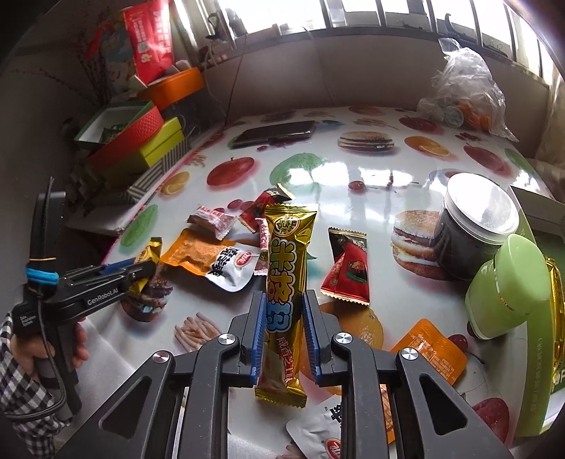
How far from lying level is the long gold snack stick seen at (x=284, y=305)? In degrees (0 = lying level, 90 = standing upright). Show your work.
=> Ends: lower (x=275, y=405); upper (x=292, y=204)
Axis, upper to lower (right, down, forward): [-0.08, 0.94, -0.33]
Up: [-0.23, -0.67, -0.70]
Result: 23 degrees
